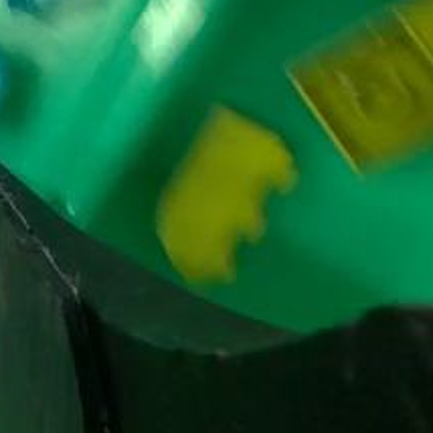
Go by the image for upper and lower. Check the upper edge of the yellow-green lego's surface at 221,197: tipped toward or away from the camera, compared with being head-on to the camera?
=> toward the camera
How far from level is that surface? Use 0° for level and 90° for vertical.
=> 6°
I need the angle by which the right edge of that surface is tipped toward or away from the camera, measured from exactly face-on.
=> away from the camera by 1°
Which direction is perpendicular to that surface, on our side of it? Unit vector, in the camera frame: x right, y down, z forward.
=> [0.01, 0.20, -0.98]
